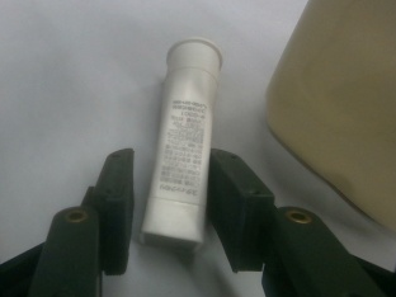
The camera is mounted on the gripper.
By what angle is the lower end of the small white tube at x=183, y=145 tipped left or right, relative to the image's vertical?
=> left by 7 degrees
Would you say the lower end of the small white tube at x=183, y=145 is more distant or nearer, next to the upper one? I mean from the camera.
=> nearer
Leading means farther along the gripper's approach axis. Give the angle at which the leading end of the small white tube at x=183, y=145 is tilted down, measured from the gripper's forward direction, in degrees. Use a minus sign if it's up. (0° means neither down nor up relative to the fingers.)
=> -44
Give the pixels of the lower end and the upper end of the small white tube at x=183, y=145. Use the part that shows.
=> x=171, y=247 and x=196, y=39
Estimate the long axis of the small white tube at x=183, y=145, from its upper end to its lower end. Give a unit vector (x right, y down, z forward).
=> [-0.08, 0.86, -0.50]
